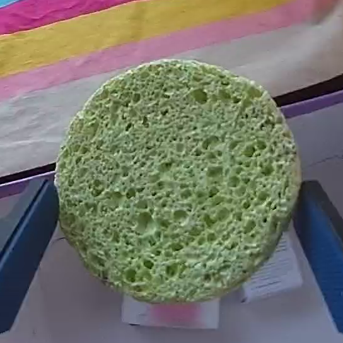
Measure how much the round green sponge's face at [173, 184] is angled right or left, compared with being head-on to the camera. 10 degrees left
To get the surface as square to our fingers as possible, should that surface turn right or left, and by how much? Turn it 13 degrees right
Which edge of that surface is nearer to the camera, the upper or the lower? Lower
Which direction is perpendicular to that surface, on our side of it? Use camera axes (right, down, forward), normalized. (-0.18, -0.21, -0.96)
